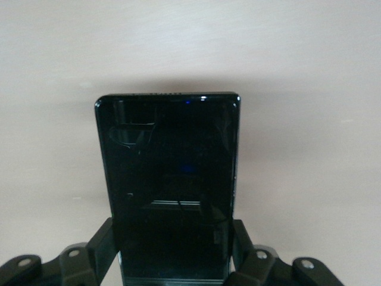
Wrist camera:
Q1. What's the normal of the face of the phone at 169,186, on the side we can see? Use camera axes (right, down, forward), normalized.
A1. x=-0.03, y=0.32, z=-0.95

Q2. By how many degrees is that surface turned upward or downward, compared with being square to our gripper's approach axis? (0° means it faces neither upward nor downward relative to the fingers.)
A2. 12° downward

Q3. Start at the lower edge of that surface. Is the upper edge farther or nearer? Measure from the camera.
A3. nearer

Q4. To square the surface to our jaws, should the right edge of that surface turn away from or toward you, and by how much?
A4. turn it 2° away from me

